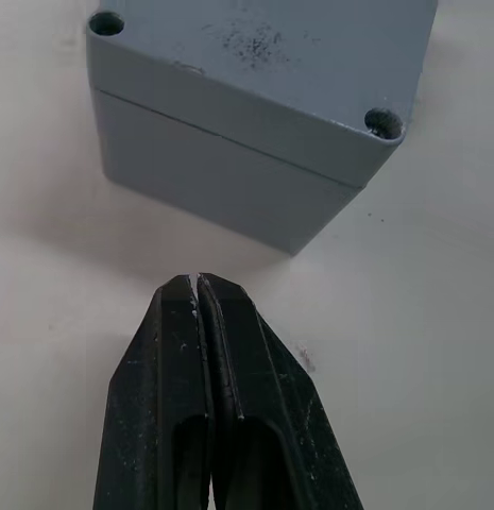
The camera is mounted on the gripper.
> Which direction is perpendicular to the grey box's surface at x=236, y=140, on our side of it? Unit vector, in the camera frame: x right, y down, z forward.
(-0.26, 0.84, -0.48)
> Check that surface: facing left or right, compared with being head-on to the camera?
Left.
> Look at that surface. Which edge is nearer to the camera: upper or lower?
The upper edge.
